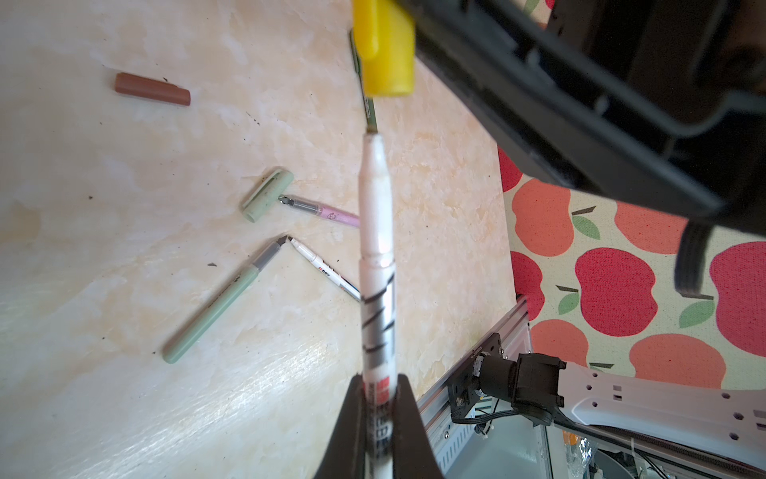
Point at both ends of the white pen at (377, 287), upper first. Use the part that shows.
(374, 133) and (381, 478)

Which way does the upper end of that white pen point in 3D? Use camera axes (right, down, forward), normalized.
(-0.02, -0.98, -0.19)

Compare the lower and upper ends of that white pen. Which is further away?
Lower

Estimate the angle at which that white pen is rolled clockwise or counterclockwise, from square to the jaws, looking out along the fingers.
CCW by 1 degree

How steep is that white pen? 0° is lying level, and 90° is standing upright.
11 degrees

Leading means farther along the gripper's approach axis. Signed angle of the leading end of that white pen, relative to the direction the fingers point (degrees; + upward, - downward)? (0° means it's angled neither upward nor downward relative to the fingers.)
73

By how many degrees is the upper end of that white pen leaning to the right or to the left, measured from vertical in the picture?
Left by 1 degree

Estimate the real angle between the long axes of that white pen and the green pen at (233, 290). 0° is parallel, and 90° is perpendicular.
55 degrees

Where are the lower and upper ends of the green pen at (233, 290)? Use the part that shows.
(165, 361) and (286, 235)

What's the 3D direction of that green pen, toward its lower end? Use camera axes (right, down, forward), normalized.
(-0.51, 0.69, -0.52)

